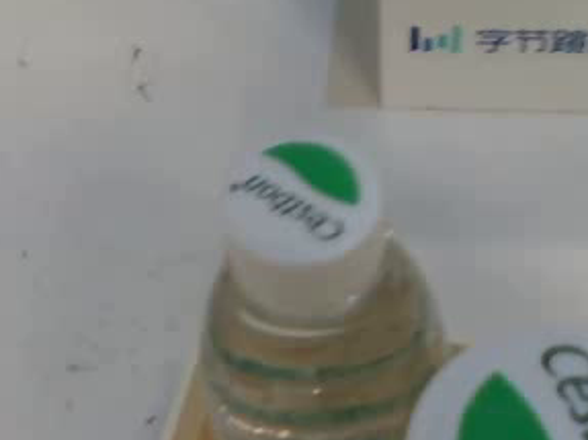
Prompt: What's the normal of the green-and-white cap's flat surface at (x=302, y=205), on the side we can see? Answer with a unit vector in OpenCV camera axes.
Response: x=-0.06, y=-0.48, z=-0.88

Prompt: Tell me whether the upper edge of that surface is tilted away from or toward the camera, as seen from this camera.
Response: away from the camera

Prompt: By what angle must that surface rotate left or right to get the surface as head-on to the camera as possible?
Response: turn it right by 4 degrees

